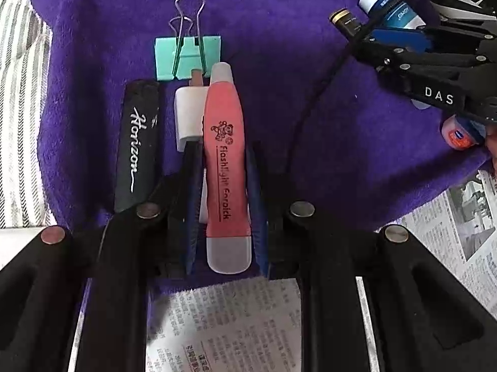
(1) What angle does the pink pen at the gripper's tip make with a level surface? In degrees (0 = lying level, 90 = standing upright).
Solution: 4 deg.
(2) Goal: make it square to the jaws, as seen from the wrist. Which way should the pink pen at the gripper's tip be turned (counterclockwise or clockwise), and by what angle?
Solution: Turn it 3 deg clockwise.
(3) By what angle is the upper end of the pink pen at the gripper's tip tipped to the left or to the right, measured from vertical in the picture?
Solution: 3 deg to the left.
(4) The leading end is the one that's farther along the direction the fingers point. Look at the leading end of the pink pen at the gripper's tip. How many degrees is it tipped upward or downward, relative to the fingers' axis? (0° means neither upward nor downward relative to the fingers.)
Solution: 48 deg upward.
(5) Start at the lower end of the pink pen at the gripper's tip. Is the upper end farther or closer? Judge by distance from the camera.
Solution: Farther.
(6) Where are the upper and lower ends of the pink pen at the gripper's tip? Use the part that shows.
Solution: (220, 62) and (230, 274)
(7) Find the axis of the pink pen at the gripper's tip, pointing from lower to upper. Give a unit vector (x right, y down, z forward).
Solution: (-0.06, -0.99, 0.09)
